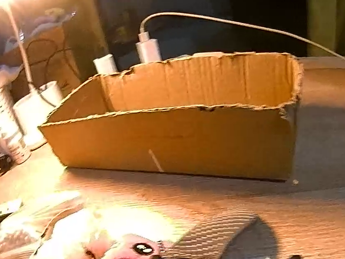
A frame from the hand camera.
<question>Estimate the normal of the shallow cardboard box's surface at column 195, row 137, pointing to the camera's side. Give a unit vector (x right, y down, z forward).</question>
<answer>[-0.35, 0.65, -0.67]</answer>
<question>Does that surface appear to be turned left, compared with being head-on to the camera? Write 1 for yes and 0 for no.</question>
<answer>1</answer>
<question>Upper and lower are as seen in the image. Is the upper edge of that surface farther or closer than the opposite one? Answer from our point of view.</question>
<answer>closer</answer>
